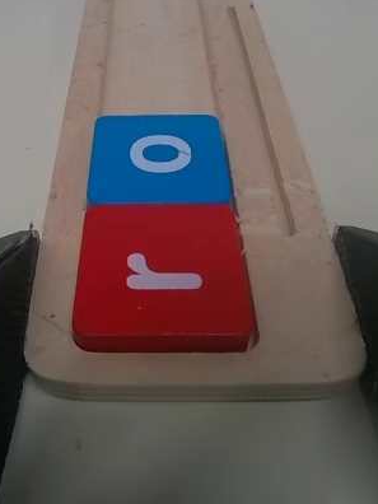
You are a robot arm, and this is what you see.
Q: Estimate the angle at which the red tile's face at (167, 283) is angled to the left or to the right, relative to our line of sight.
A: 0 degrees
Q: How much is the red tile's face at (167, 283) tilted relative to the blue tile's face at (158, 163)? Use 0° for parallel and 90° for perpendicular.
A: 2 degrees
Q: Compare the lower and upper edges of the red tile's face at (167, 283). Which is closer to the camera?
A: lower
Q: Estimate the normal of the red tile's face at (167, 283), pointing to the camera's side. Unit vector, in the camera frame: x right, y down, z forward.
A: x=0.03, y=-0.62, z=-0.78
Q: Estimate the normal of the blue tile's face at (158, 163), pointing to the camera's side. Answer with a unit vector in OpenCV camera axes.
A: x=0.02, y=-0.60, z=-0.80
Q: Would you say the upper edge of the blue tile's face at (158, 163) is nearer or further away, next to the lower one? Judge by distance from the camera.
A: further away
